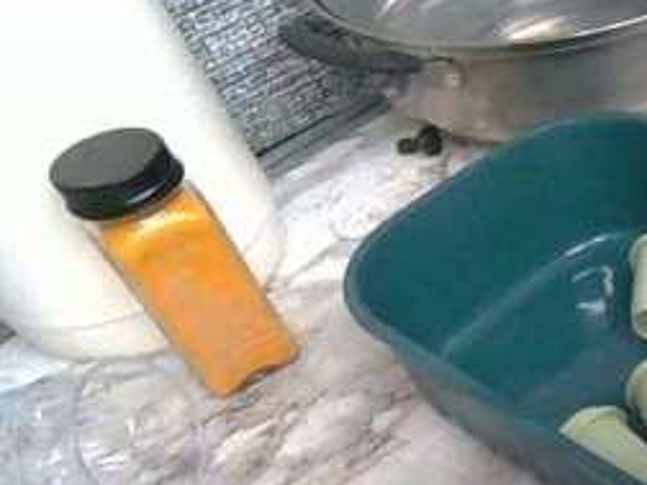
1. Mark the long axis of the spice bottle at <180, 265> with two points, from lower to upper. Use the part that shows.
<260, 379> and <89, 137>
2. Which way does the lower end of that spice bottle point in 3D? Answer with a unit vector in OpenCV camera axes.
[0.39, 0.80, 0.44]
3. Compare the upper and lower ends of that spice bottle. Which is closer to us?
Upper.
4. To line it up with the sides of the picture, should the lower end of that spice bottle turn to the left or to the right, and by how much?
Turn it left by 35°.
